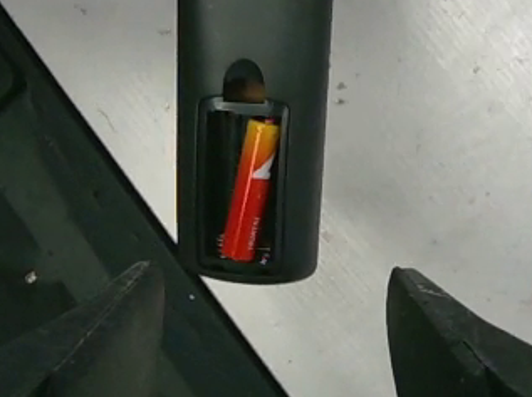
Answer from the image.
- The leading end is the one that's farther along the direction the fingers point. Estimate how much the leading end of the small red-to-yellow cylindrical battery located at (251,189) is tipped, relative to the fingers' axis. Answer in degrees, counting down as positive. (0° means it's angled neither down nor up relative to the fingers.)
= -55
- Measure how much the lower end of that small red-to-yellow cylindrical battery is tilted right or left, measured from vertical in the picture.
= 11 deg left
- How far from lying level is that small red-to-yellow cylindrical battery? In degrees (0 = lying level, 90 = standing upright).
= 9 deg
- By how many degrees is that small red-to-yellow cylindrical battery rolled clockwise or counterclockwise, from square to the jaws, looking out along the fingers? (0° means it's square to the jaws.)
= 13 deg clockwise
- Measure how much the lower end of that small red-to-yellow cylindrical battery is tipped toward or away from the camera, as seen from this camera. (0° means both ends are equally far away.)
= 14 deg away
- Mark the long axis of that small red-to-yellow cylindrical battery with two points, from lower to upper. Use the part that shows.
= (237,261) and (265,118)
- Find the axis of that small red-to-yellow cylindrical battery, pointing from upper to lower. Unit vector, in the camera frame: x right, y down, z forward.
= (-0.19, 0.95, 0.26)
